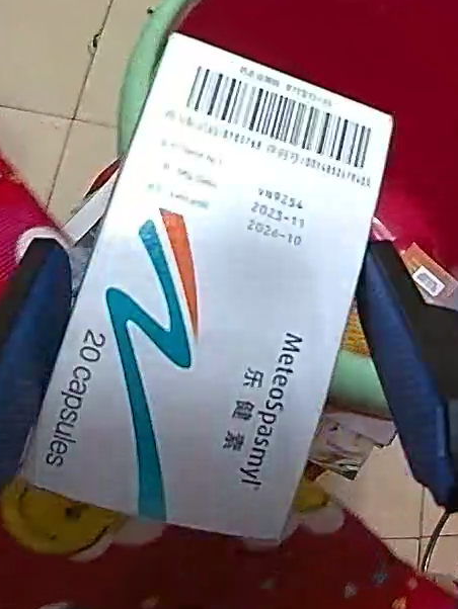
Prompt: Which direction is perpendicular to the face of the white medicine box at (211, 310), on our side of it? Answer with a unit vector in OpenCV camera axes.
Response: [0.23, 0.03, -0.97]

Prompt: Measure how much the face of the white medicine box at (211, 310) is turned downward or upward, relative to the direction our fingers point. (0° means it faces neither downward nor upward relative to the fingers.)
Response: 33° up

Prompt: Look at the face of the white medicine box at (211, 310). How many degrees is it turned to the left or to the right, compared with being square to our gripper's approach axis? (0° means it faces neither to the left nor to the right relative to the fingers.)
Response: 14° right

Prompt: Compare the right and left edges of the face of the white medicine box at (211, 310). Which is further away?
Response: right

